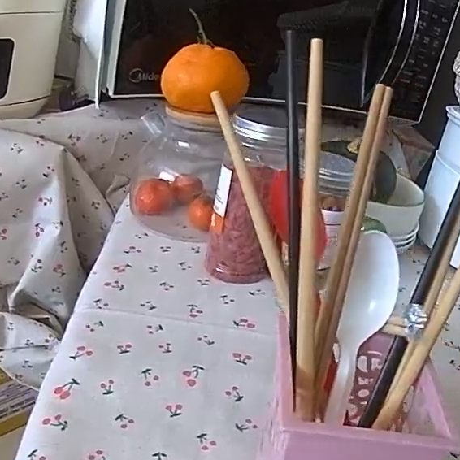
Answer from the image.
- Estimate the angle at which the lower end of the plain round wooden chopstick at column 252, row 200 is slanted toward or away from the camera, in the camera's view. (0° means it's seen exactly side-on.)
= 4 deg toward
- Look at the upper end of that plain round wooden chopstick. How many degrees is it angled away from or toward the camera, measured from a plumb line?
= 25 deg away
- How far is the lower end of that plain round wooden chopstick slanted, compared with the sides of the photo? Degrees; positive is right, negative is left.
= 19
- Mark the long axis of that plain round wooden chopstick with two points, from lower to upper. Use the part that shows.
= column 290, row 310 and column 213, row 92
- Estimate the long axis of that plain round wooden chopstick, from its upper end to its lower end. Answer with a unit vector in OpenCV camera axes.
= x=0.34, y=0.94, z=-0.02
